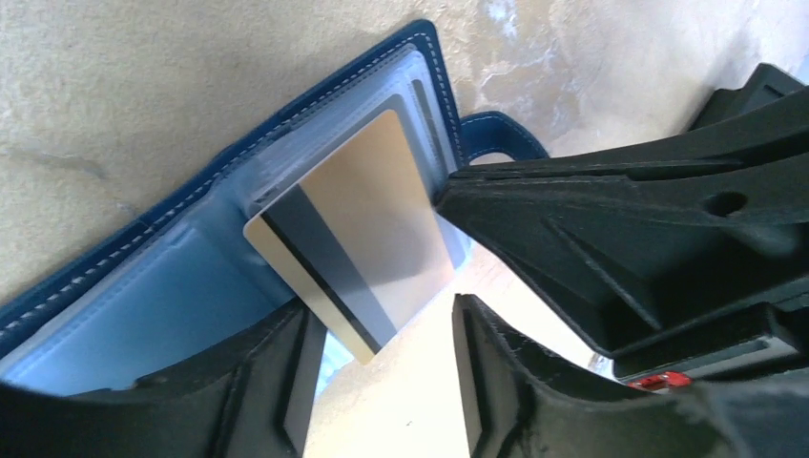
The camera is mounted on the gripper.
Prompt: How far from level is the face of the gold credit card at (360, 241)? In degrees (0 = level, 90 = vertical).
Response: 3°

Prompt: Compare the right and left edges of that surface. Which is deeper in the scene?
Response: right

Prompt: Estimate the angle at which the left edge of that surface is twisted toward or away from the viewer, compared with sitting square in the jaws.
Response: 41° toward

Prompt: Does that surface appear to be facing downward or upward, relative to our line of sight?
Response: down

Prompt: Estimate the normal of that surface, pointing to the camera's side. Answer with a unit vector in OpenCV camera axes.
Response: [0.64, 0.39, -0.66]

